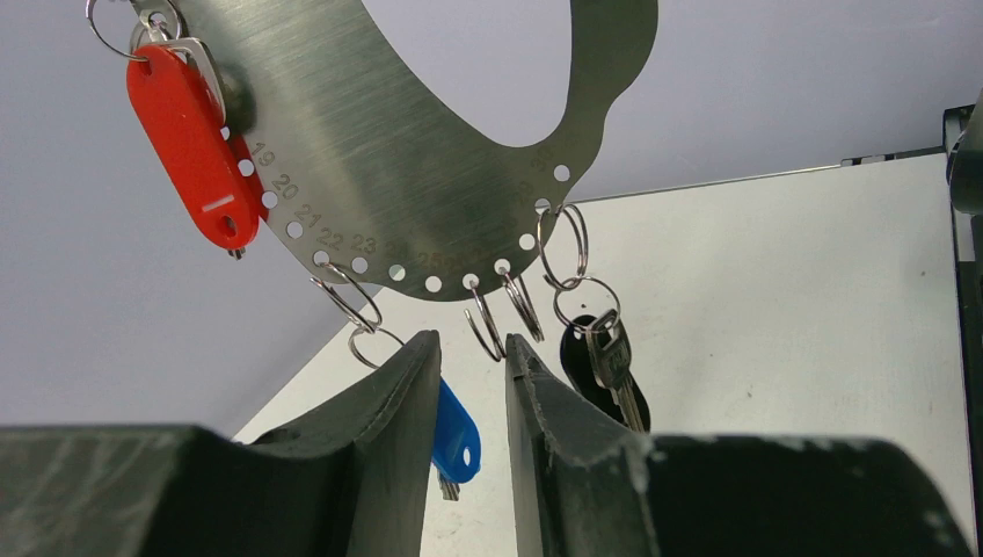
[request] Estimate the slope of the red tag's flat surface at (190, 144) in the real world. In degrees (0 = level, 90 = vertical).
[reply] 82 deg
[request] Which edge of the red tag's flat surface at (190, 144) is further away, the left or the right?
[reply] The left edge
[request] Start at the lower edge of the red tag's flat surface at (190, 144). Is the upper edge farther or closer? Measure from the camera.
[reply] Closer
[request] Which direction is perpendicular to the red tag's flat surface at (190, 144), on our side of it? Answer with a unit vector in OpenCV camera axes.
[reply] (-0.07, 0.39, -0.92)
